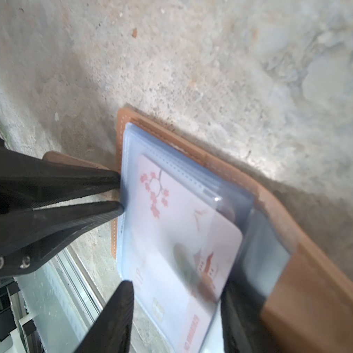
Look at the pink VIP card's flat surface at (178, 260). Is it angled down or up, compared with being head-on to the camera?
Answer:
down
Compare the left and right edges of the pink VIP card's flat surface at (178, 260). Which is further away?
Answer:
left
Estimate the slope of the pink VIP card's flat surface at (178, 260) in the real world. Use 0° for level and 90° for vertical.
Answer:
4 degrees
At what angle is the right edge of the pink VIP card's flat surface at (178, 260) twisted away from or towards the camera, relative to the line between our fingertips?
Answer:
45 degrees towards
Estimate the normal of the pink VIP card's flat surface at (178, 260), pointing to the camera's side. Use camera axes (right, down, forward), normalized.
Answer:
(-0.71, 0.24, -0.66)
